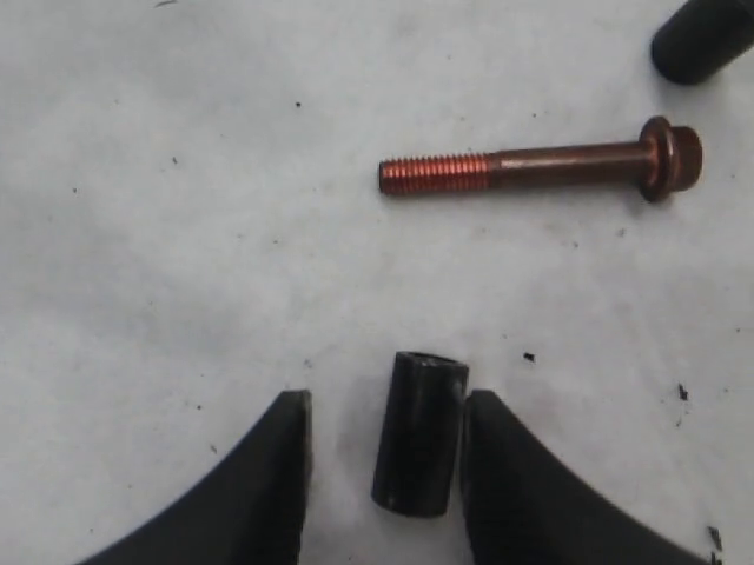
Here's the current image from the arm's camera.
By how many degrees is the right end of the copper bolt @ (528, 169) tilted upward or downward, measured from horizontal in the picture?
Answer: 4° up
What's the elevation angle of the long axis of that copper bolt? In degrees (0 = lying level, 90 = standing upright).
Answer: 2°
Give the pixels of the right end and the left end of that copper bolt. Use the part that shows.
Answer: (702, 157) and (378, 180)
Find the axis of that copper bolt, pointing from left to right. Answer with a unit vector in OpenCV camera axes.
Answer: x=1.00, y=-0.06, z=-0.07
